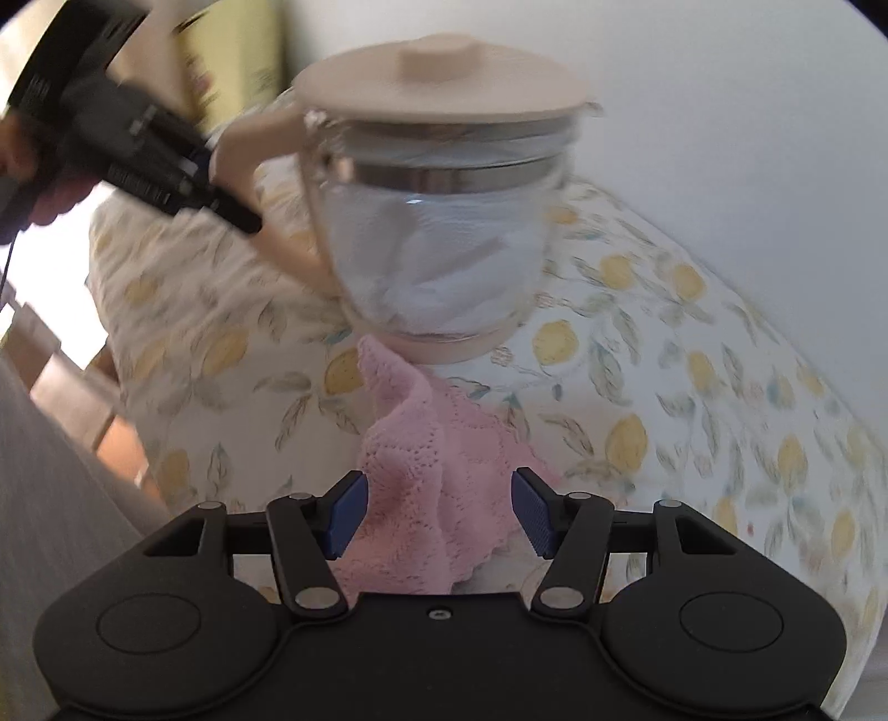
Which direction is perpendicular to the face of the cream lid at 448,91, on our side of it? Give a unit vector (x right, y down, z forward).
[0.01, -0.53, -0.85]
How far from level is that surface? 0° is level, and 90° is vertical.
1°
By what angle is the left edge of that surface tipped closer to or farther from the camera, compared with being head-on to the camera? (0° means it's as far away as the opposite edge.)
closer by 2°
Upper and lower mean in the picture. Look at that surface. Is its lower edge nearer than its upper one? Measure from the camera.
yes
